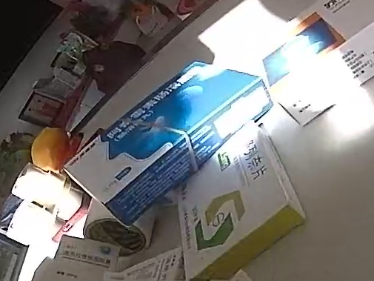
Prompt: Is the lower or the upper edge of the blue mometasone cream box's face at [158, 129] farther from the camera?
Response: Upper.

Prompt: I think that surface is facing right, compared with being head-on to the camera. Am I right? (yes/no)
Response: No.

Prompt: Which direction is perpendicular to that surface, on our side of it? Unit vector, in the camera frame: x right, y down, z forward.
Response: x=-0.42, y=-0.74, z=-0.53

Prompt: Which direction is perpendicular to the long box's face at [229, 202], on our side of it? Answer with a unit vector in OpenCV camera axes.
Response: x=-0.73, y=-0.57, z=-0.38

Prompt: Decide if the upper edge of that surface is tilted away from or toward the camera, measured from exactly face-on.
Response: Away.

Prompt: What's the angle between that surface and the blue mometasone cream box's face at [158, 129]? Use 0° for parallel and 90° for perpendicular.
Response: 22°.

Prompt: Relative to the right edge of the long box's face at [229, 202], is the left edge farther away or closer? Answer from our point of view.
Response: Farther away.

